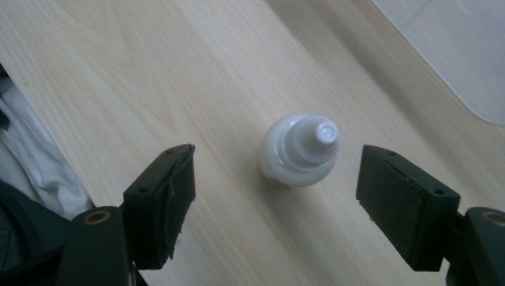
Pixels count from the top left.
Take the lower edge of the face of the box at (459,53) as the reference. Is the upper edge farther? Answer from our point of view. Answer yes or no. Yes
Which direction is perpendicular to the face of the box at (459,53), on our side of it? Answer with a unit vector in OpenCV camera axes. [0.03, -0.14, -0.99]
